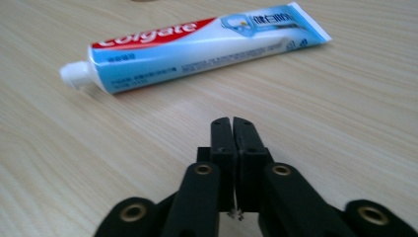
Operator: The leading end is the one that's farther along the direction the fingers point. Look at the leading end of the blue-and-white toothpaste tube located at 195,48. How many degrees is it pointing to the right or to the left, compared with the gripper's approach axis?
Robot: 73 deg to the right
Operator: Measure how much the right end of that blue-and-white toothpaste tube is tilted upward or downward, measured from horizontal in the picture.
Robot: 13 deg upward
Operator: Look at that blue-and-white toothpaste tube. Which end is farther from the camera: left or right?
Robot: the right end
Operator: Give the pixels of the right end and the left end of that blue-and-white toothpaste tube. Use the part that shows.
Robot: 330,18 and 62,78
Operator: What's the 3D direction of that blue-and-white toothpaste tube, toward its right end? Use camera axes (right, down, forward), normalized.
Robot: x=0.94, y=-0.28, z=0.21
